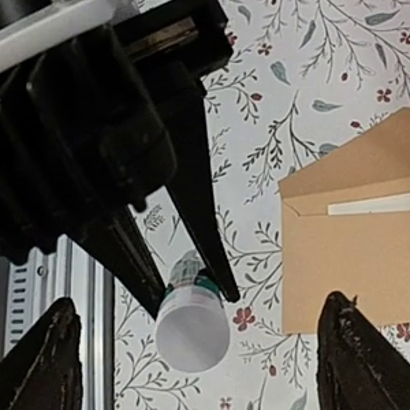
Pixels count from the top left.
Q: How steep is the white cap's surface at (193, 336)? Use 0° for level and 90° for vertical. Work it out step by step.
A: Normal (right, down, forward): [-0.06, 0.08, -1.00]
Up: [-0.42, -0.32, -0.85]
Result: 32 degrees.
